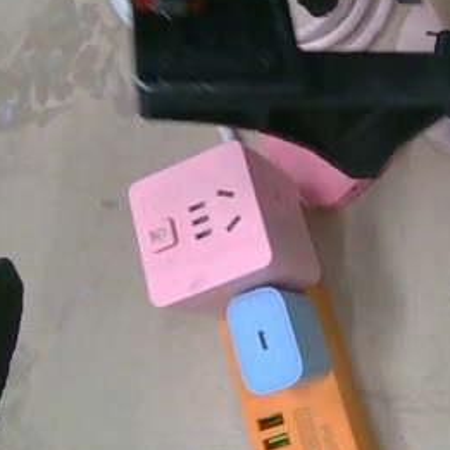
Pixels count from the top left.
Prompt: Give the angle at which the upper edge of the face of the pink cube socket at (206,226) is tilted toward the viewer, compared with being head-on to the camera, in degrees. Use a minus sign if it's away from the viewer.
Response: -12

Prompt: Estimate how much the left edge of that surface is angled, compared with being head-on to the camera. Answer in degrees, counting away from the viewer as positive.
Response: 29

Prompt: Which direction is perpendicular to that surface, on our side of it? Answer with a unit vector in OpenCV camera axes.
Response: [-0.45, -0.18, -0.87]

